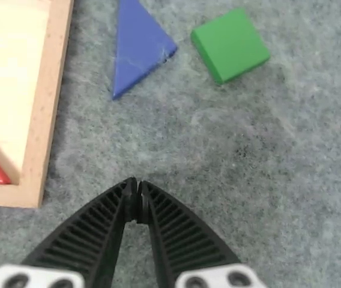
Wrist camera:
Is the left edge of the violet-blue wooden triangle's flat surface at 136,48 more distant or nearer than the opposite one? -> nearer
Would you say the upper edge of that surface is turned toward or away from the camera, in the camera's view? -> away
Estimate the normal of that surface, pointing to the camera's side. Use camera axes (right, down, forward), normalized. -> x=0.25, y=-0.13, z=-0.96
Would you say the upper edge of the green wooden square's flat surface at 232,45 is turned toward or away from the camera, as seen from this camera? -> away
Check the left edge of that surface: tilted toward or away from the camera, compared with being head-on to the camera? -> toward
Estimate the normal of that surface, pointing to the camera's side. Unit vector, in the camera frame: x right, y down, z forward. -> x=0.22, y=-0.14, z=-0.96
